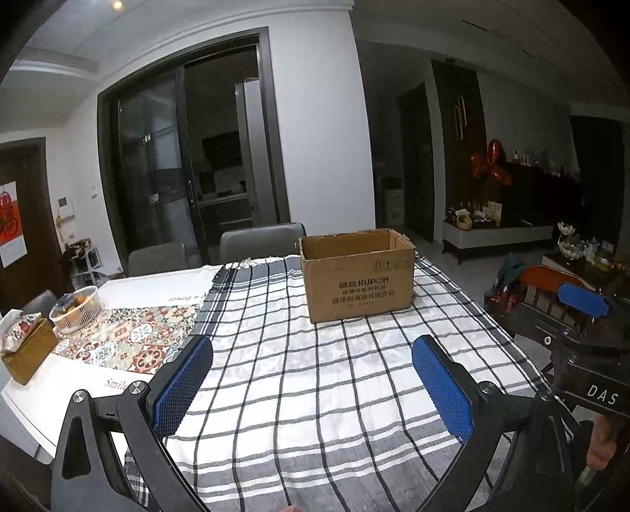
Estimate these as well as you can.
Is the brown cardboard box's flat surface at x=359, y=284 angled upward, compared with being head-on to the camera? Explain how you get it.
Normal (right, down, forward): x=0.08, y=0.39, z=-0.92
Result: no
